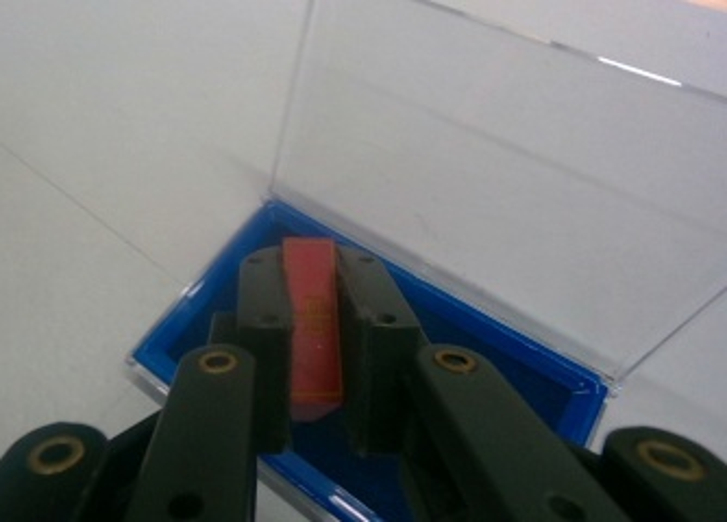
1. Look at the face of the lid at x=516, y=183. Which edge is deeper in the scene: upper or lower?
upper
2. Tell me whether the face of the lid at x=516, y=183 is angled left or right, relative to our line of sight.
right
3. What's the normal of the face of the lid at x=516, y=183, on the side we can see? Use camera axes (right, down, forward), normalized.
[0.11, -0.49, -0.86]
